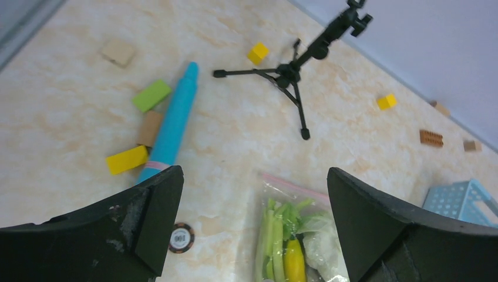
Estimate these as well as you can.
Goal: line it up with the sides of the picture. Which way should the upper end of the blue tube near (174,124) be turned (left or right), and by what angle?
turn it left by 20°
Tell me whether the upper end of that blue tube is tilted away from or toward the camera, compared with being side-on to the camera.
away from the camera
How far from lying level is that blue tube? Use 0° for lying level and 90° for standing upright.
4°
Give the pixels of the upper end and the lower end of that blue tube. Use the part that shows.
(196,63) and (151,186)
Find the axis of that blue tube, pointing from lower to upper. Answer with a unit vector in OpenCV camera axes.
(0.21, -0.90, 0.38)
